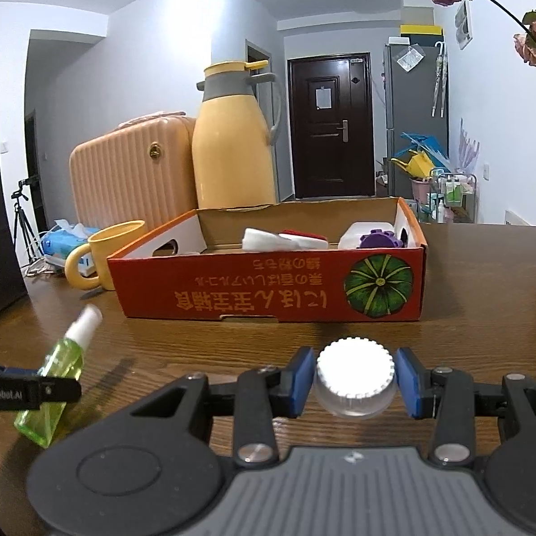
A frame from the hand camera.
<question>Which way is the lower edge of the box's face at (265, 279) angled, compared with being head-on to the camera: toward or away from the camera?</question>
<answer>away</answer>
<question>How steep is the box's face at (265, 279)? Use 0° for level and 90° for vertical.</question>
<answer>87 degrees</answer>
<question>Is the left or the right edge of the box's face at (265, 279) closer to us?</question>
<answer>right</answer>
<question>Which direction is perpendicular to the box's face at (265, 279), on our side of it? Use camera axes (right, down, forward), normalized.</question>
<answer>[-0.26, 0.43, -0.86]</answer>
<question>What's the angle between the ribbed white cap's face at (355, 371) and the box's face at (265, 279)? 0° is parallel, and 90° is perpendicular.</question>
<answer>86 degrees</answer>
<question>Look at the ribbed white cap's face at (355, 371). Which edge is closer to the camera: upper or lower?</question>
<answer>lower</answer>
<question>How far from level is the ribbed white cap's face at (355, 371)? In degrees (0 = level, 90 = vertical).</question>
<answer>7 degrees</answer>
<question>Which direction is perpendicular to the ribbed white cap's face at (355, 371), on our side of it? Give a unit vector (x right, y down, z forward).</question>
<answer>[-0.13, -0.87, -0.48]</answer>
